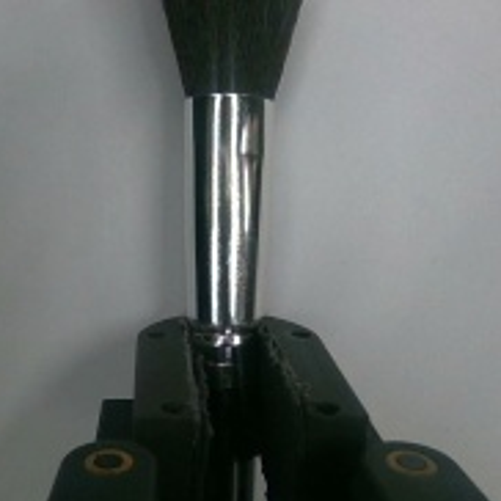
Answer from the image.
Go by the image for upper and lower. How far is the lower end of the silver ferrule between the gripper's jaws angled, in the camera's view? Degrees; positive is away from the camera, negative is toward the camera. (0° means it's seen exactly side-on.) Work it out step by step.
Ends: lower <222, 345>; upper <229, 94>
Axis, upper to lower (right, down, forward): (-0.03, 0.99, 0.10)
Result: 4
